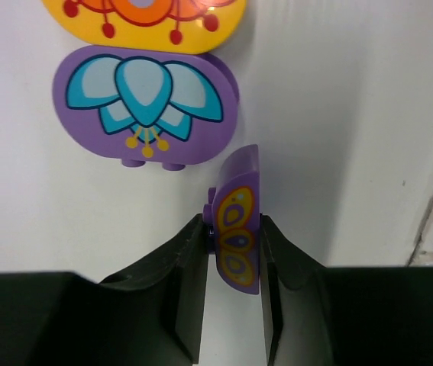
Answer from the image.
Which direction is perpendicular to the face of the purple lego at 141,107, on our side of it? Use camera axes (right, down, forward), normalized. [-0.12, 0.48, -0.87]
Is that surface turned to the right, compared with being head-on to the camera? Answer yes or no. no
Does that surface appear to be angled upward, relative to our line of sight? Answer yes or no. no
